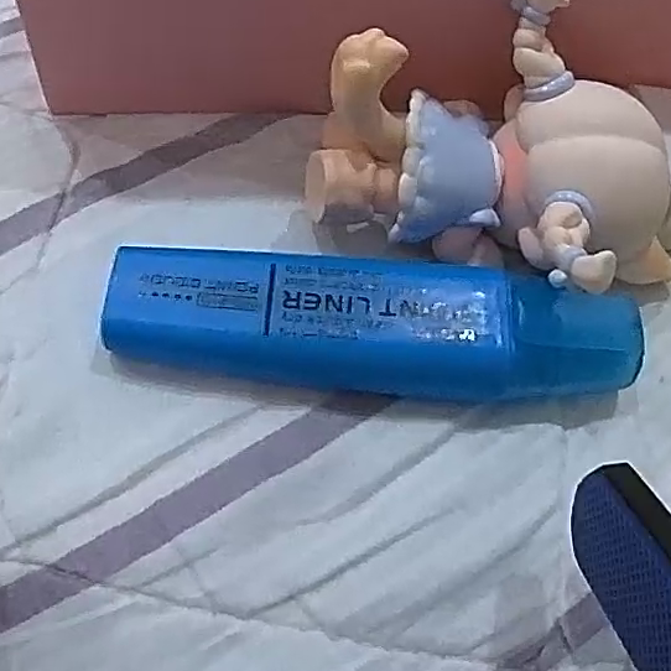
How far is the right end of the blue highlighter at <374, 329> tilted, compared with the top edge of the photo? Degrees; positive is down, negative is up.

5

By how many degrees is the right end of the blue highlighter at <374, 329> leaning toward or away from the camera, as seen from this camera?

away from the camera by 7 deg

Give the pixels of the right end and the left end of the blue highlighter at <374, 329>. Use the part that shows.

<644, 350> and <103, 302>

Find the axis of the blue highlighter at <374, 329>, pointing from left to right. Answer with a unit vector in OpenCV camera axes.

[0.99, 0.09, 0.05]

